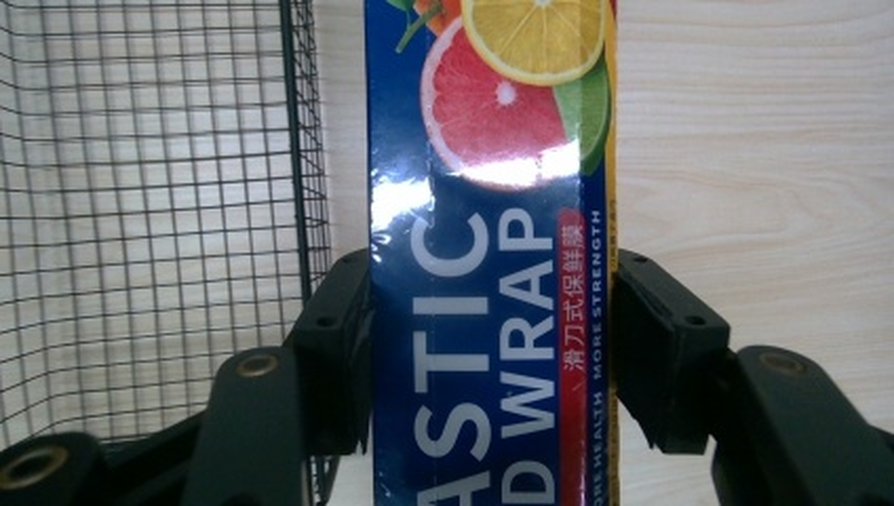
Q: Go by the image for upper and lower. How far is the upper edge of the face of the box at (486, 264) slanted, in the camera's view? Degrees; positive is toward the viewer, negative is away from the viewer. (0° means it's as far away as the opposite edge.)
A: 0
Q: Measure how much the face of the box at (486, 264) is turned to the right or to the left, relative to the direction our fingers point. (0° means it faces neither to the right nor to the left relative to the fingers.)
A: Right by 1 degree
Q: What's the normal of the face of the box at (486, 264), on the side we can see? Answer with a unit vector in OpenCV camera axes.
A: x=0.01, y=-0.03, z=-1.00
